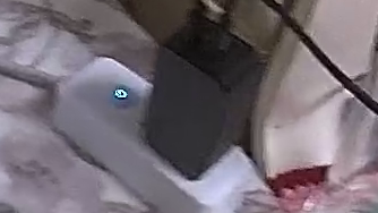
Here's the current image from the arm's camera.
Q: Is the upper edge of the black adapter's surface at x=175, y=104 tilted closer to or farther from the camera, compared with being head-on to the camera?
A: closer
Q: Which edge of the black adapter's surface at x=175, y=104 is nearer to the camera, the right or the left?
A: right
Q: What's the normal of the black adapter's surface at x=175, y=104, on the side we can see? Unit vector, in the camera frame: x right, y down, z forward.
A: x=-0.55, y=0.47, z=-0.69
